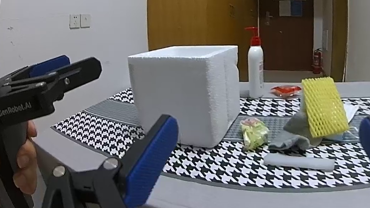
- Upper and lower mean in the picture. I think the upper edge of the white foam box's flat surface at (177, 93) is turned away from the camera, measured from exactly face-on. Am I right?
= No.
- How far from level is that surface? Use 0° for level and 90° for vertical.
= 86°.
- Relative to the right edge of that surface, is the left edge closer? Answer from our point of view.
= No.
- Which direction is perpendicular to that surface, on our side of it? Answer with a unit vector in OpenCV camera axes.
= x=-0.40, y=0.29, z=-0.87
